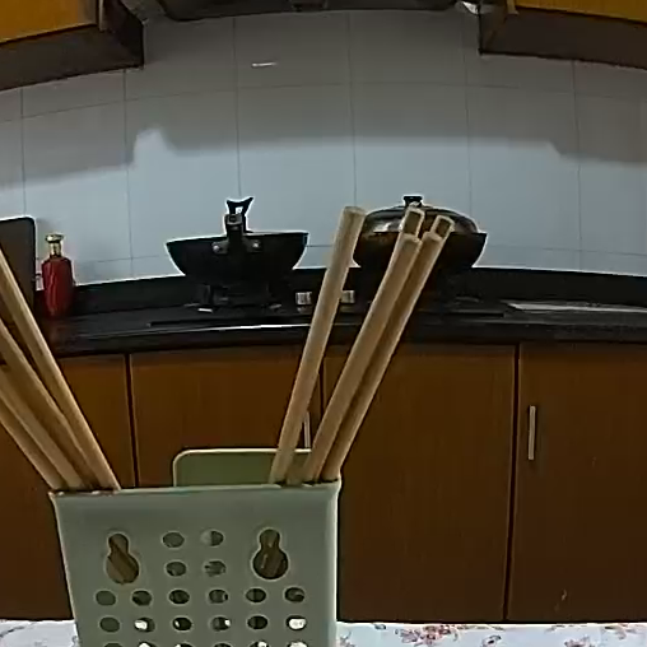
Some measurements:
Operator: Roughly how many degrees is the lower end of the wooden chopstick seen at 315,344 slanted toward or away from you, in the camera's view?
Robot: away by 29 degrees
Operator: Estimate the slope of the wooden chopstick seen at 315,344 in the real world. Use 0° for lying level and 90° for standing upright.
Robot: 62 degrees
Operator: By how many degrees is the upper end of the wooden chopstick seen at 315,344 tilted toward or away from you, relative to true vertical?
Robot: toward by 24 degrees
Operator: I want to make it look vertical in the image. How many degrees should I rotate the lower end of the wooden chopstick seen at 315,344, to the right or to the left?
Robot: turn it right by 16 degrees
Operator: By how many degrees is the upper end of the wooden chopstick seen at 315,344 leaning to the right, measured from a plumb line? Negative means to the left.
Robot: 16
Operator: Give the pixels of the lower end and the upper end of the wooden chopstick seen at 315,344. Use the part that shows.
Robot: 276,483 and 355,207
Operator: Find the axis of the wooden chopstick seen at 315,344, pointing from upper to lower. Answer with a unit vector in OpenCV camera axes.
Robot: x=-0.25, y=0.87, z=0.44
